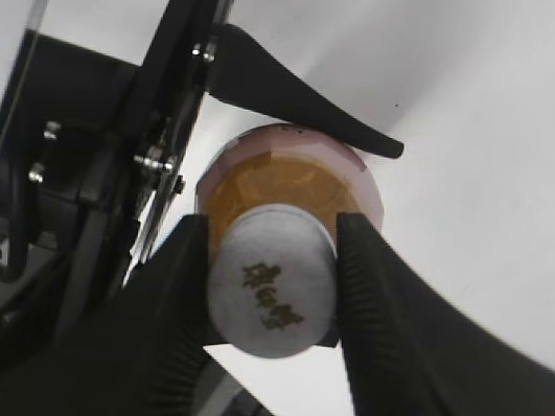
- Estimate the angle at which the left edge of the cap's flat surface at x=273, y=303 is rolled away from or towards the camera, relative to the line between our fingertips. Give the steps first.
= Normal (right, down, forward): (0.06, 0.26, -0.96)
Line between the fingertips: (1.00, -0.01, 0.02)
Result: towards by 2°
